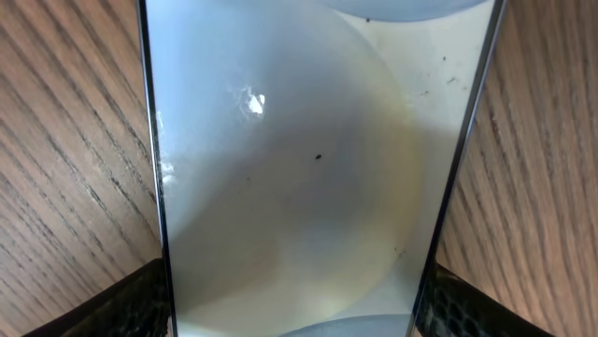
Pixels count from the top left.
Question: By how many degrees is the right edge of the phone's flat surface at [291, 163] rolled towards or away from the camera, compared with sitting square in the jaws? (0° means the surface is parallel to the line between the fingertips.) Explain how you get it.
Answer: Normal (right, down, forward): [-0.02, 0.27, -0.96]
Line between the fingertips: [1.00, 0.01, 0.00]
Result: towards the camera by 1°

